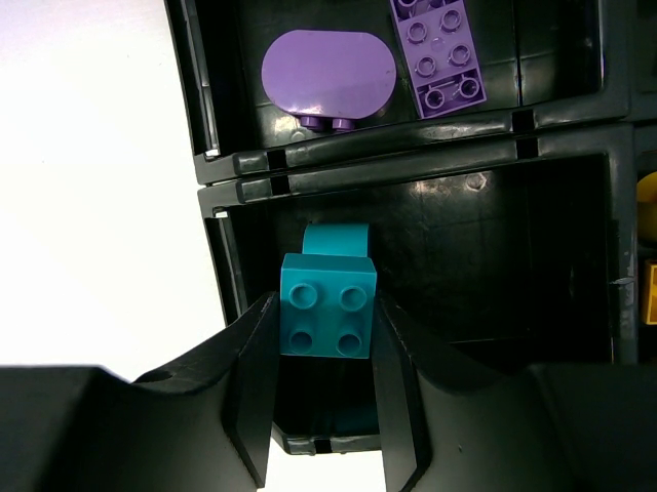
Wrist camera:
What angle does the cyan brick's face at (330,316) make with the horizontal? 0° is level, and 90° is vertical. 6 deg
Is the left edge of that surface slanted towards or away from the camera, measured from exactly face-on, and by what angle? Away by 1 deg
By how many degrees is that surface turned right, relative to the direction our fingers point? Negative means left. 0
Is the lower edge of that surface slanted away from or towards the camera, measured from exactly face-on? Away
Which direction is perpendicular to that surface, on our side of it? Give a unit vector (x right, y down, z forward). x=-0.01, y=0.22, z=-0.98
